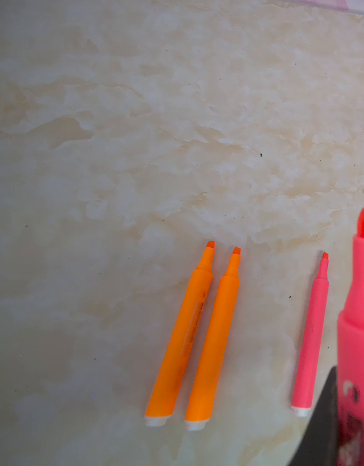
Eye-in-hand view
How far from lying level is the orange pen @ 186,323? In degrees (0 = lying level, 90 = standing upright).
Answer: 1 degree
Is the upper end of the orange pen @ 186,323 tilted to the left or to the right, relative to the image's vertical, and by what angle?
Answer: 18 degrees to the right
